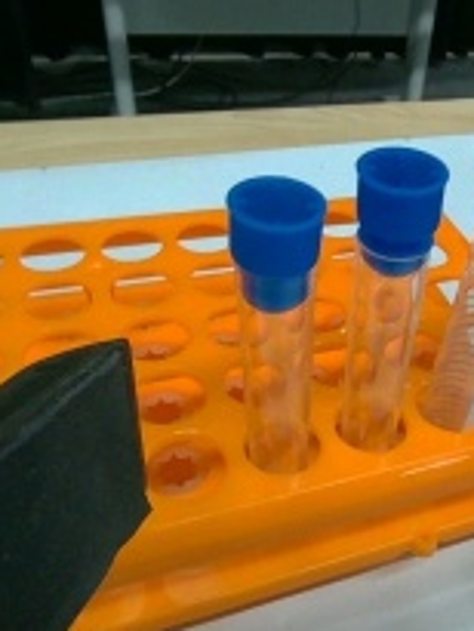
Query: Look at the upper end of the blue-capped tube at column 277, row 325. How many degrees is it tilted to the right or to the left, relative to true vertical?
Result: 2 degrees left
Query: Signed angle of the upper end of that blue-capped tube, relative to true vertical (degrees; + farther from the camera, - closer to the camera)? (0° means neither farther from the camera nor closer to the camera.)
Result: -5
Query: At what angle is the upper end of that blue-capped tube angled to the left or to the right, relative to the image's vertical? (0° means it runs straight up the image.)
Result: 1 degree left
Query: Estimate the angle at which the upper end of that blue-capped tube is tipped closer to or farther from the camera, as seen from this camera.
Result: 48 degrees closer
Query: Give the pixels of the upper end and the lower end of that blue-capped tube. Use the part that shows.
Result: column 274, row 177 and column 280, row 473
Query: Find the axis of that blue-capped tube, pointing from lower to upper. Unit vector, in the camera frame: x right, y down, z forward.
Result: [-0.05, -0.71, -0.70]
